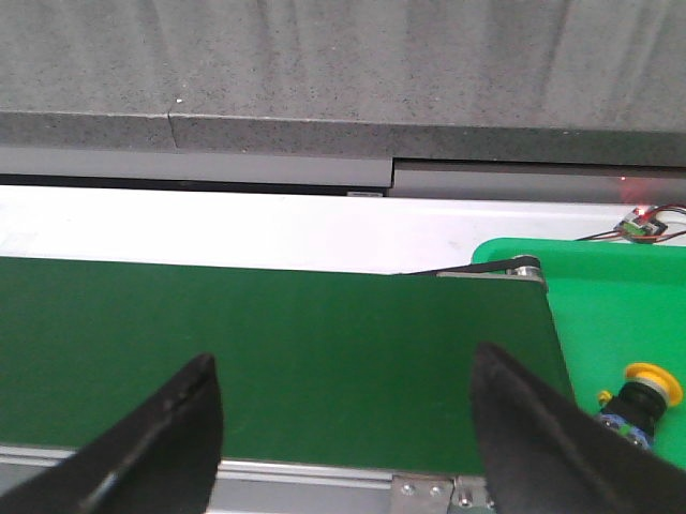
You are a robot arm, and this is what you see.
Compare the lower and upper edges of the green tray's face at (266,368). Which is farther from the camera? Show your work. Normal (right, down, forward): (0.00, -0.71, -0.71)
Result: upper
